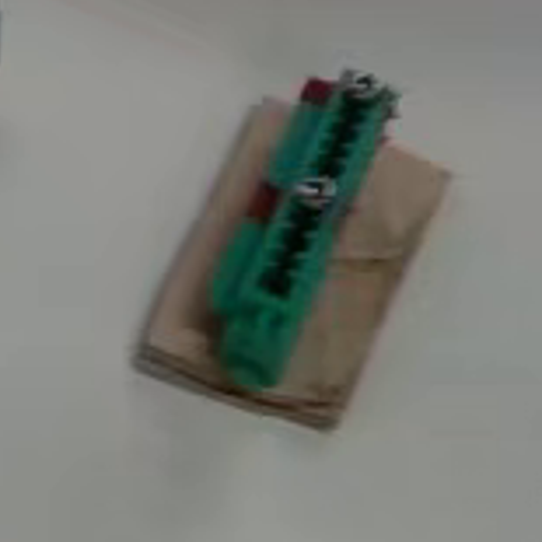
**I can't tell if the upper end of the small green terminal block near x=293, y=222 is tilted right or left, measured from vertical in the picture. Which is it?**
Right.

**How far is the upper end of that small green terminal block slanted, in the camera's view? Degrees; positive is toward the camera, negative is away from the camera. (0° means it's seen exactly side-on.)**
-33

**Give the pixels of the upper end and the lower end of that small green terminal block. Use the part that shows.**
x=359, y=71 and x=225, y=378

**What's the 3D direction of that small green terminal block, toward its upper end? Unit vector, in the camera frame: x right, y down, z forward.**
[0.37, -0.78, 0.51]

